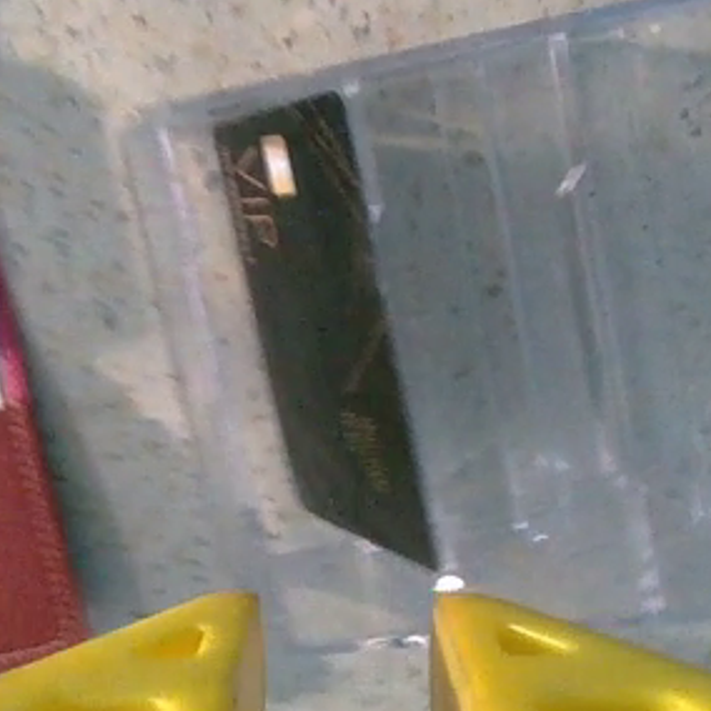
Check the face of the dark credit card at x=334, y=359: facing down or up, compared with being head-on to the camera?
down
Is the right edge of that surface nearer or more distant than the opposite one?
nearer
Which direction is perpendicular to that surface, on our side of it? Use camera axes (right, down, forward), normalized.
(-0.76, 0.30, -0.58)
